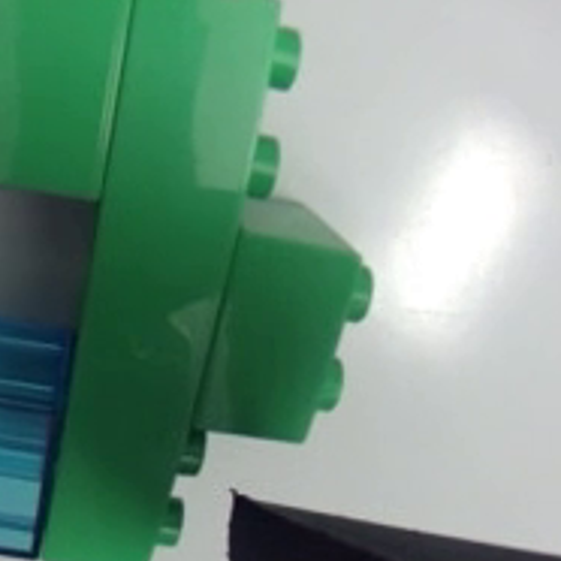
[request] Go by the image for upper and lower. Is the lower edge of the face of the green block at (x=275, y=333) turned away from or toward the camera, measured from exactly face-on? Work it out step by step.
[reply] Normal (right, down, forward): [0.23, 0.33, -0.92]
Result: away
